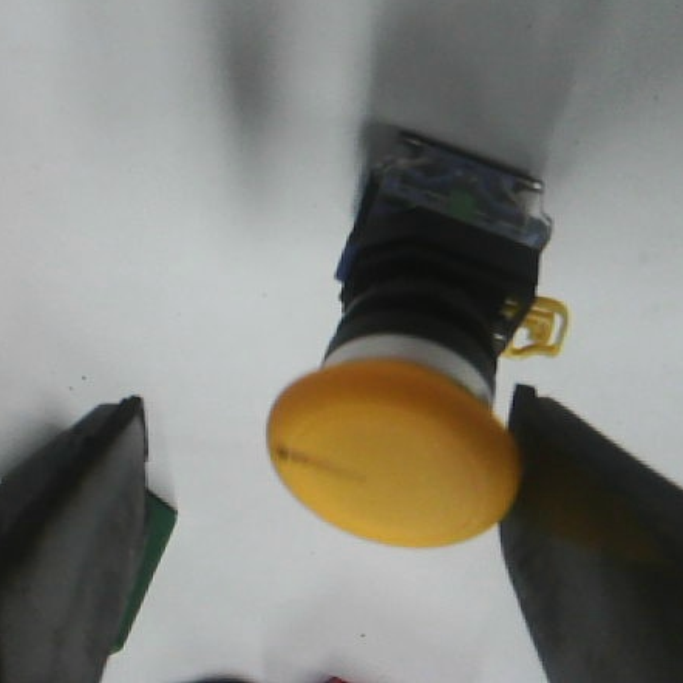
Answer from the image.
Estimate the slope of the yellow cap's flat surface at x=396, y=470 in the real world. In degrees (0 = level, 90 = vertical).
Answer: 2°
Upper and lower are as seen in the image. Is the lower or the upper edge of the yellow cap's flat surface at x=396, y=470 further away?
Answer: Lower
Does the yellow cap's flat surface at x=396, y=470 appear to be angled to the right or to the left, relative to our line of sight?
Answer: Left
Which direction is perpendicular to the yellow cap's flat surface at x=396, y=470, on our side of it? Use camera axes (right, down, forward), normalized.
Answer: x=-0.22, y=0.61, z=-0.76
